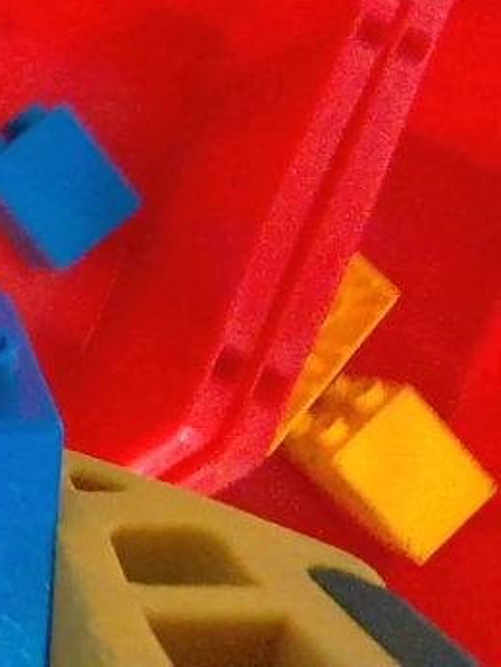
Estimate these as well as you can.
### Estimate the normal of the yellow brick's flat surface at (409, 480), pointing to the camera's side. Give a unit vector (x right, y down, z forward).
(0.45, 0.08, -0.89)

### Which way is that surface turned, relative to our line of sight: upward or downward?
Down.

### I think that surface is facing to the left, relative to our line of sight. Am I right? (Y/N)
N

